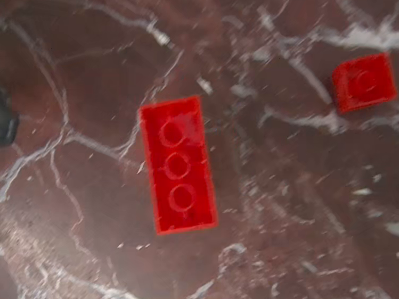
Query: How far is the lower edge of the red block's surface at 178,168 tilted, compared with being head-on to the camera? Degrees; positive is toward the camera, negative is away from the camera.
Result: 4
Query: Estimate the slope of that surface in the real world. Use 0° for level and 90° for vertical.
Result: 3 degrees
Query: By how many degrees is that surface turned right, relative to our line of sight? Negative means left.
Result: 1
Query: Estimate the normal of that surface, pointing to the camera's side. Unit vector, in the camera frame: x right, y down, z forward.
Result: (0.08, -0.11, -0.99)
